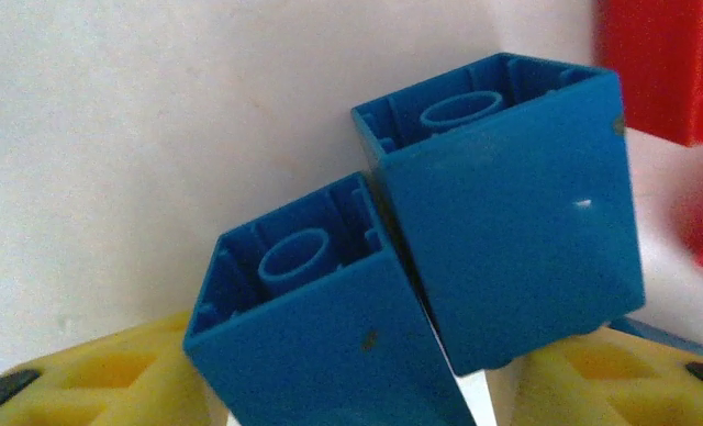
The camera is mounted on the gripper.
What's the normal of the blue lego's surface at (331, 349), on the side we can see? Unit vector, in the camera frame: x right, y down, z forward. x=0.09, y=0.41, z=-0.91
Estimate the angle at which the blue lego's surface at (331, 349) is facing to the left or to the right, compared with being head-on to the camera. to the right by 4 degrees
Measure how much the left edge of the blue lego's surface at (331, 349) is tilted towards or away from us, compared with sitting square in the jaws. towards us by 6 degrees
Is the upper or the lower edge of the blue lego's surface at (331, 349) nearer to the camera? the upper edge
